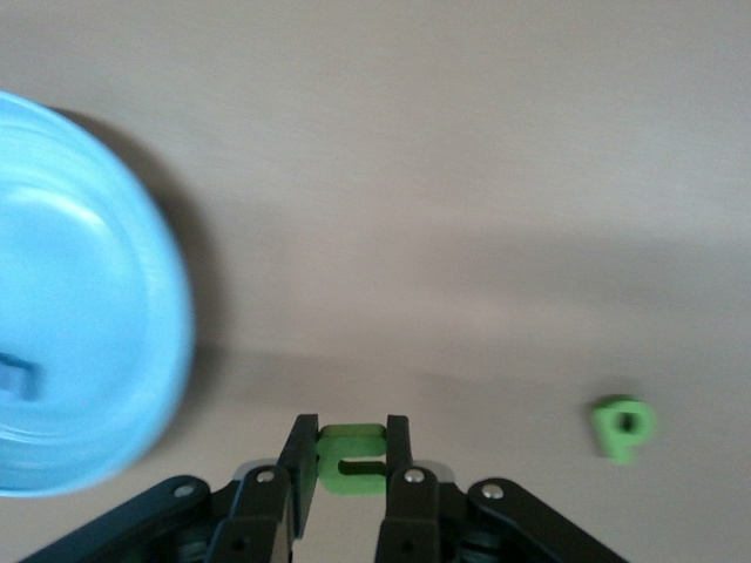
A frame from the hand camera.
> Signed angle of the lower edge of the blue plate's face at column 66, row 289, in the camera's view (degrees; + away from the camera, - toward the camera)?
13
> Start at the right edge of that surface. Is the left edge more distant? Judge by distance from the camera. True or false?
true
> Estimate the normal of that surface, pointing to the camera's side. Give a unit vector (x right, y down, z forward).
[-0.09, 0.16, -0.98]
